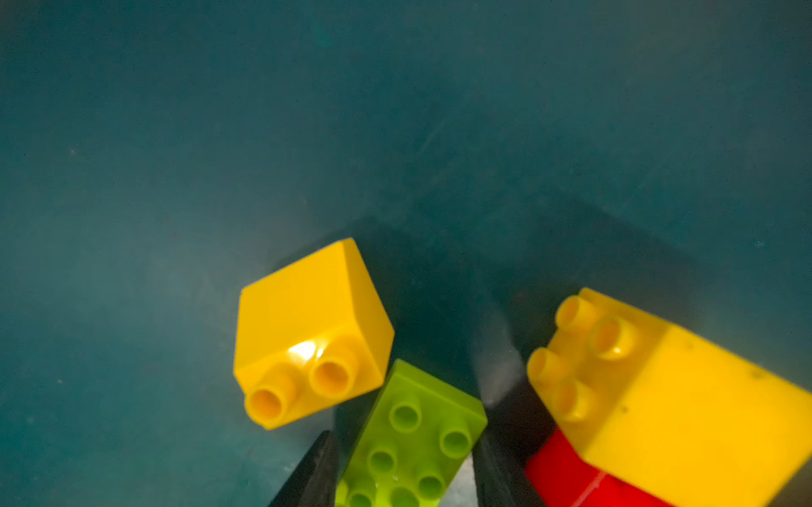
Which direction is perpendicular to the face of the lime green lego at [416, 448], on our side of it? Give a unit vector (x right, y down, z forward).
x=-0.03, y=-0.02, z=-1.00
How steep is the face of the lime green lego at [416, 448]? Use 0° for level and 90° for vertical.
9°
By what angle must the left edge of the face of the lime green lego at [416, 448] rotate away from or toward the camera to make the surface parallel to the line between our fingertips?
turn it toward the camera by 4°
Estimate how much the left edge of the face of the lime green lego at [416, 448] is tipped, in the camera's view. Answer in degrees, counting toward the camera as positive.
0
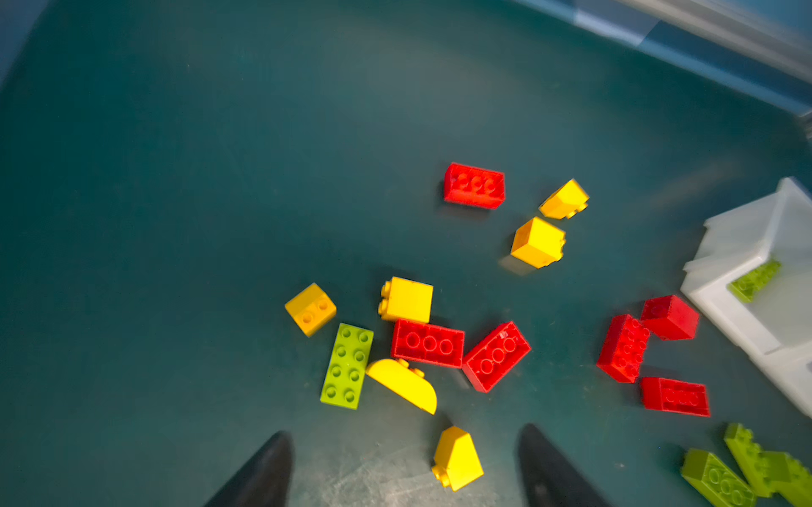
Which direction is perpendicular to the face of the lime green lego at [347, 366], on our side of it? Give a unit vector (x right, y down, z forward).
x=0.21, y=-0.33, z=-0.92
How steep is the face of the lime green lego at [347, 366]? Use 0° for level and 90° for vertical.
2°
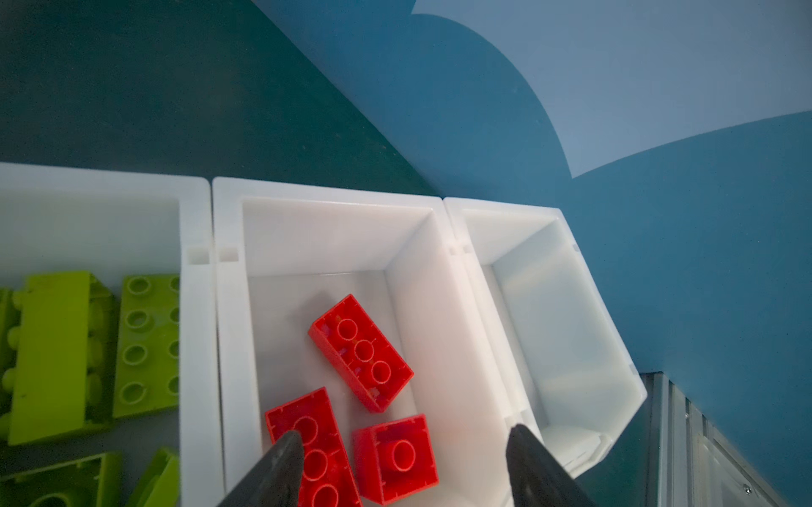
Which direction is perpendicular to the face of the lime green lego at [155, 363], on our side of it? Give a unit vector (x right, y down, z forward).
x=0.39, y=-0.43, z=-0.81
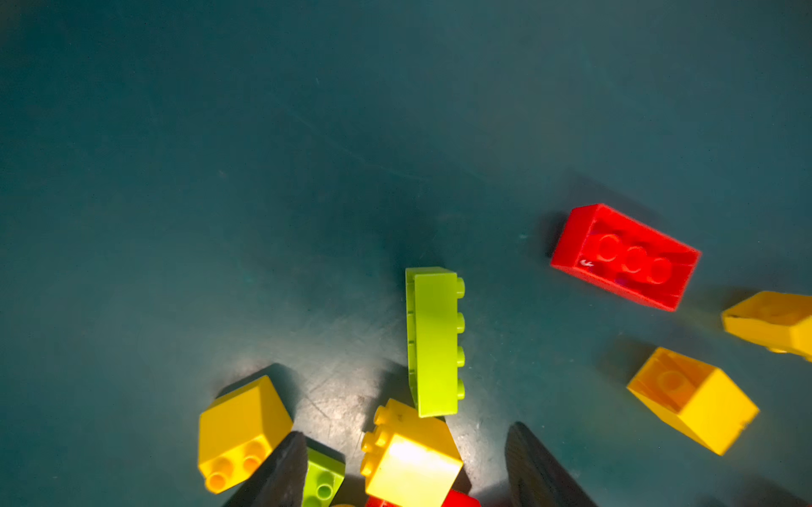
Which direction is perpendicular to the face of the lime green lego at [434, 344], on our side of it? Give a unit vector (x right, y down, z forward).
x=0.09, y=0.08, z=-0.99
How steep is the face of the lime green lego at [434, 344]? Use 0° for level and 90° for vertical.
2°
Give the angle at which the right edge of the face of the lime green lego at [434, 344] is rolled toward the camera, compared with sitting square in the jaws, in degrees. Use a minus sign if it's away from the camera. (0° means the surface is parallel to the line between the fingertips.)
-4
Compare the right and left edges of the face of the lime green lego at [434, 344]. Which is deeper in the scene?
right
